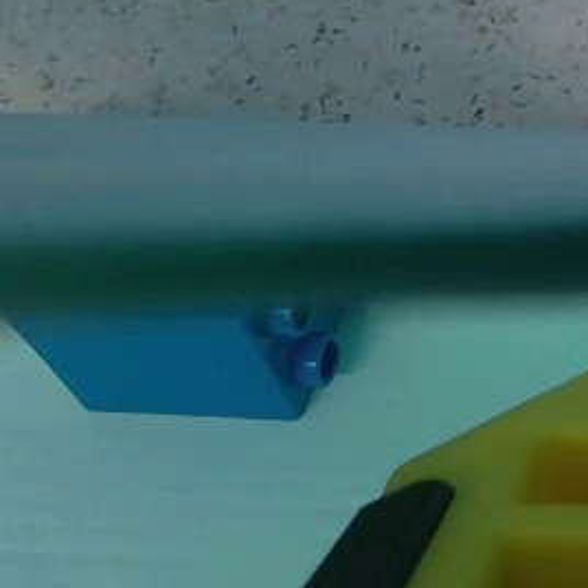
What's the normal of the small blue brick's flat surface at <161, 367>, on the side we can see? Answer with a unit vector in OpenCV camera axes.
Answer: (-0.30, 0.81, -0.50)
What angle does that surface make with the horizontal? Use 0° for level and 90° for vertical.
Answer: 77 degrees
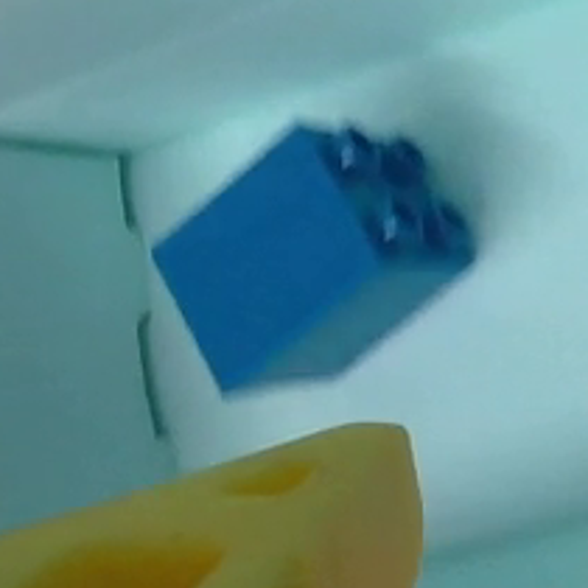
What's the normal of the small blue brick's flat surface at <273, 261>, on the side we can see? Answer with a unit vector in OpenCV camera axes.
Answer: (-0.58, 0.05, -0.81)
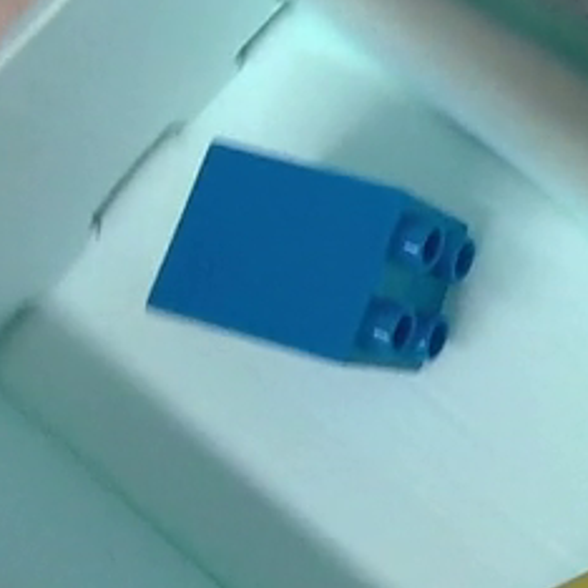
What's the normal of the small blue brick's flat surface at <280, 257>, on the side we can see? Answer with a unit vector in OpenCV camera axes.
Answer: (-0.44, -0.04, -0.90)
